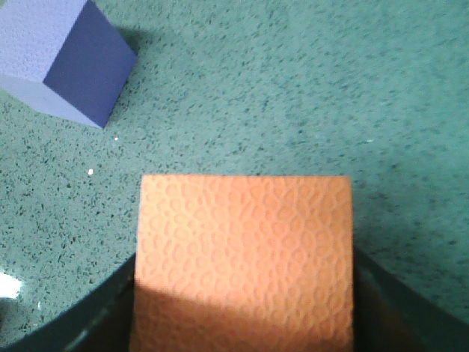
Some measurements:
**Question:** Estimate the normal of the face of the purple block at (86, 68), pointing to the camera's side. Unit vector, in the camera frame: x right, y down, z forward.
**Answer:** x=0.92, y=0.27, z=-0.29

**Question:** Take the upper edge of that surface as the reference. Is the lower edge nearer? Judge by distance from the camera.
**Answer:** no

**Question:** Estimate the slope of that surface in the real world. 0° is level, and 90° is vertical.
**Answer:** 89°

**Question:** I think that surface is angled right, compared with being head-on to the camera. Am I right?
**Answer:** yes

